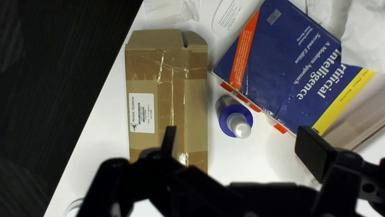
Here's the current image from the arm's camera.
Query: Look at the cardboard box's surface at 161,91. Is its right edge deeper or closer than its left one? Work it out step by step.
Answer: Normal (right, down, forward): (-0.15, 0.16, -0.97)
Result: Closer.
